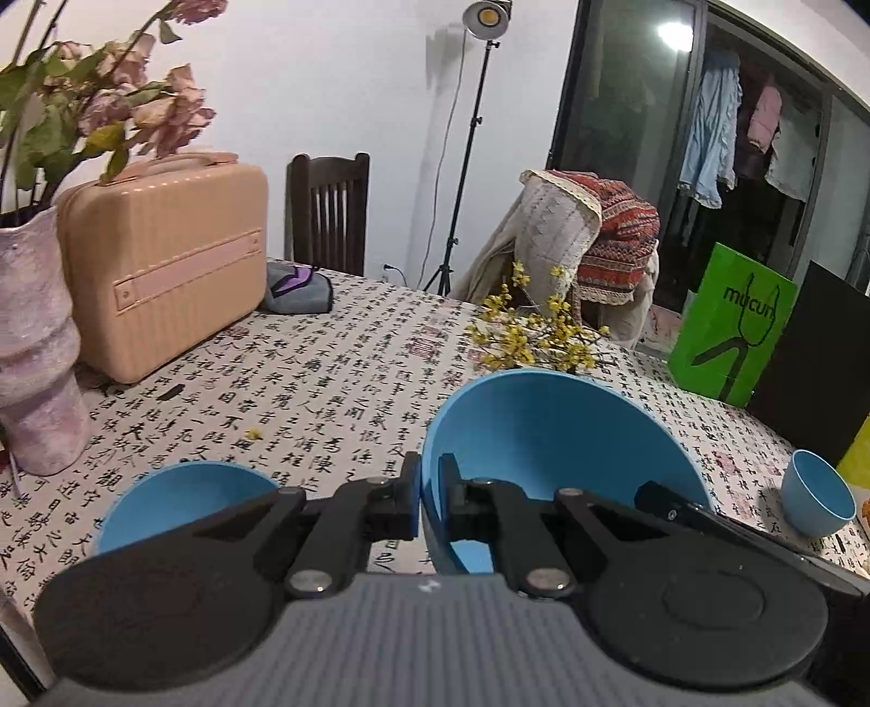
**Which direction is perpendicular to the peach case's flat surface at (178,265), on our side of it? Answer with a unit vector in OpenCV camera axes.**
(0.94, 0.28, -0.18)

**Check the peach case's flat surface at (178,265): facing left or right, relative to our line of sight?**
right

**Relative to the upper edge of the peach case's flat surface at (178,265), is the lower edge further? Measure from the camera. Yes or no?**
yes

